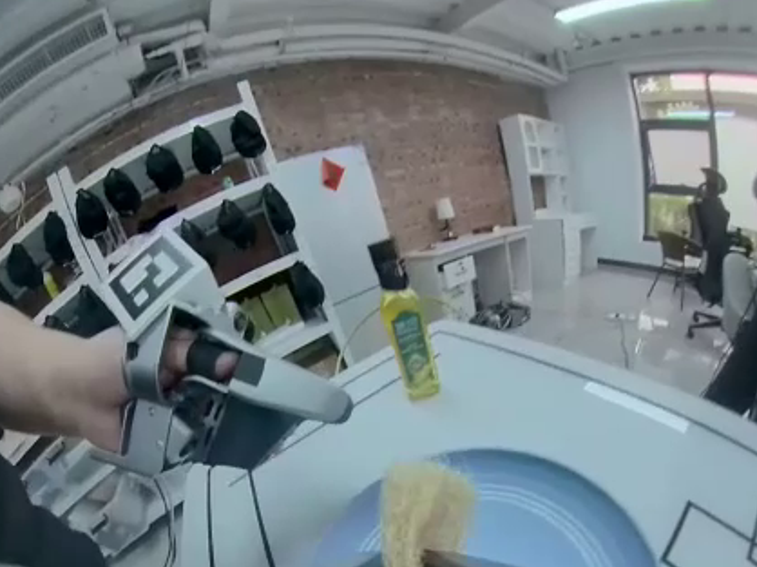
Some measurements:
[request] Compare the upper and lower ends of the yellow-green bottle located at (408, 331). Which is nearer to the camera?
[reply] upper
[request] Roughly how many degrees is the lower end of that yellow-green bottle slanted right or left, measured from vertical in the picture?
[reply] 17° right
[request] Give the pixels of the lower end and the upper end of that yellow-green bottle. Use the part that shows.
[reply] (427, 397) and (386, 262)
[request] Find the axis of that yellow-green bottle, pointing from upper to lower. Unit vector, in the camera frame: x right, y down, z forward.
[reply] (0.32, 0.94, 0.11)
